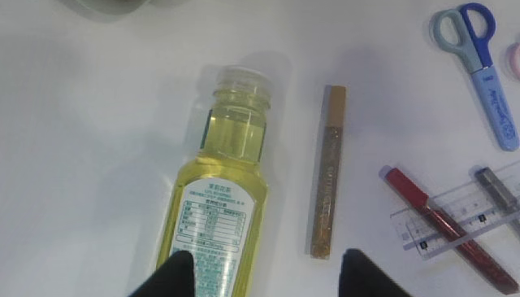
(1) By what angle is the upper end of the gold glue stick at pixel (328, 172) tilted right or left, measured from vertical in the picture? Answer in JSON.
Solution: {"direction": "right", "degrees": 7}
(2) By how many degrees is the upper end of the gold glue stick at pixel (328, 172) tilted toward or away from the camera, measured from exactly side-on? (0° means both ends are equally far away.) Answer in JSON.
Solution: {"direction": "away", "degrees": 6}
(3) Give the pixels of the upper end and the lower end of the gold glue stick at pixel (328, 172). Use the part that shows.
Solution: (339, 86) and (318, 258)
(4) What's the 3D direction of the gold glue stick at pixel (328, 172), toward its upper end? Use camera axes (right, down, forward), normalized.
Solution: (0.13, -0.98, 0.14)
